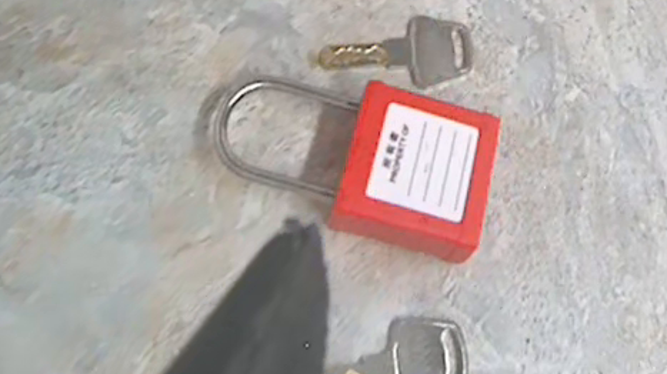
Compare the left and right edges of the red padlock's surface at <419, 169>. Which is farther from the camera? The right edge.
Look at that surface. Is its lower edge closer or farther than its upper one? Closer.
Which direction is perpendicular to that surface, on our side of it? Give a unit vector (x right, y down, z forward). (0.11, -0.25, -0.96)
